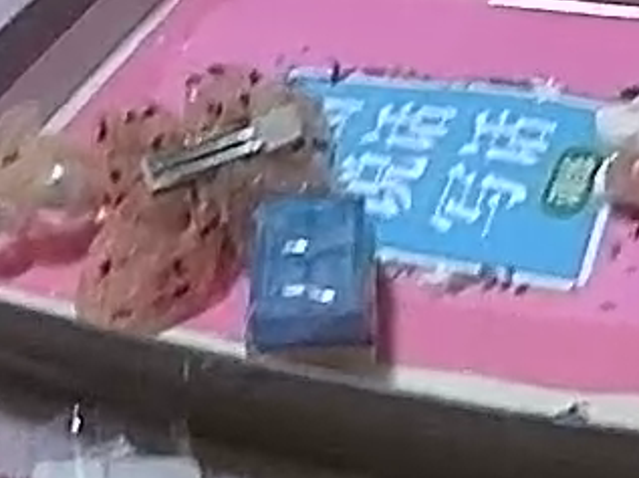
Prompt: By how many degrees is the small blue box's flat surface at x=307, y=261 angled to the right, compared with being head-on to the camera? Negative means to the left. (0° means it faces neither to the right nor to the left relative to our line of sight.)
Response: -6

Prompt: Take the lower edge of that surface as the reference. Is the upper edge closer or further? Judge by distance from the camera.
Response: Further.

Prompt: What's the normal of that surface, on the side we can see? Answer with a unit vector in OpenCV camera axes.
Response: [-0.07, -0.65, -0.75]

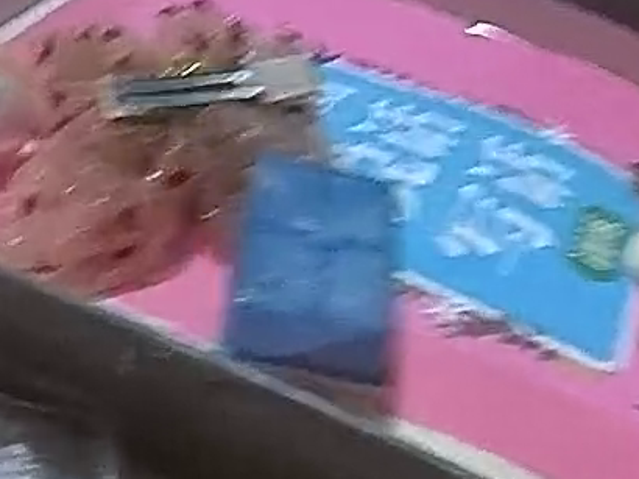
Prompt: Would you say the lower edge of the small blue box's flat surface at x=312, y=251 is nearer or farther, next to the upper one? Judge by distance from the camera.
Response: Nearer.

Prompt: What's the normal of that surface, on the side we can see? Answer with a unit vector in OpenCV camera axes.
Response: [0.14, -0.67, -0.73]

